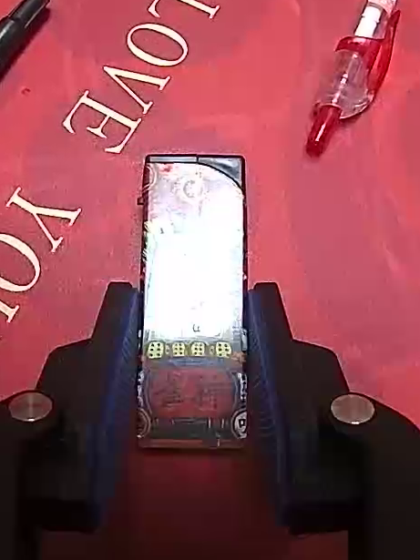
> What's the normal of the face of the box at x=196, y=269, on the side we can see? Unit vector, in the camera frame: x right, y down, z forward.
[0.03, -0.22, -0.98]
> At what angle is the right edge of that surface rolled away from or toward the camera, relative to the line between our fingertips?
0°.
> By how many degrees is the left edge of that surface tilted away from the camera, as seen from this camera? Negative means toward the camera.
-1
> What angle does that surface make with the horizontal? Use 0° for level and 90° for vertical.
2°.
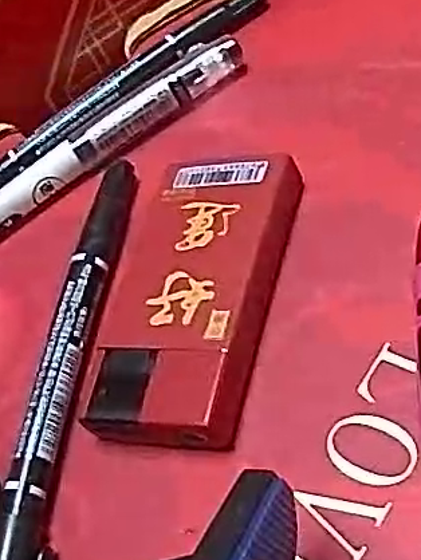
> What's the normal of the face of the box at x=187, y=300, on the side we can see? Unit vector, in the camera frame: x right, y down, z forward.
[-0.43, -0.55, -0.71]
